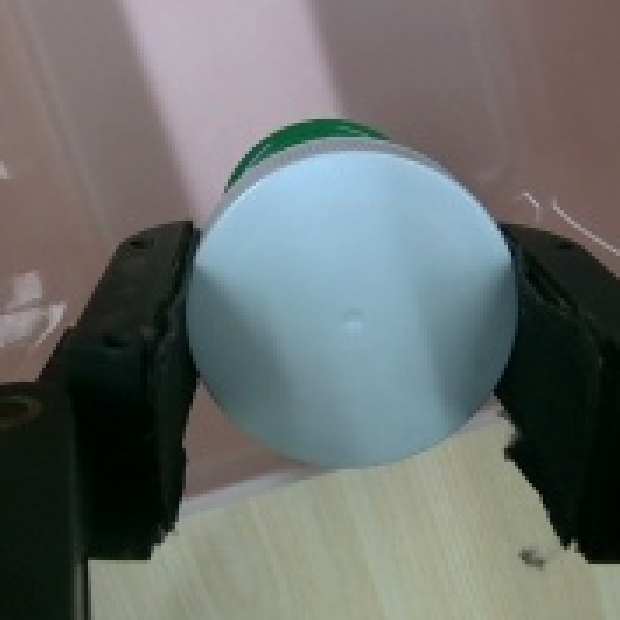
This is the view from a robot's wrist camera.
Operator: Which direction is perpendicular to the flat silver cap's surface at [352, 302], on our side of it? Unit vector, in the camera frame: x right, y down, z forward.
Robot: (0.05, 0.31, -0.95)
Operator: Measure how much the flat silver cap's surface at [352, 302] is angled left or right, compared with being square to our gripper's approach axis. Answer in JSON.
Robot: {"direction": "none", "degrees": 0}
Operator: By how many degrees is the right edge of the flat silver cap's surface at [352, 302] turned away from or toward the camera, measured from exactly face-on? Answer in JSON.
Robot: {"direction": "away", "degrees": 6}
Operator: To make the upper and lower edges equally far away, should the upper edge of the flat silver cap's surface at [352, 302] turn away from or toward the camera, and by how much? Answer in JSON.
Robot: {"turn": "away", "degrees": 18}
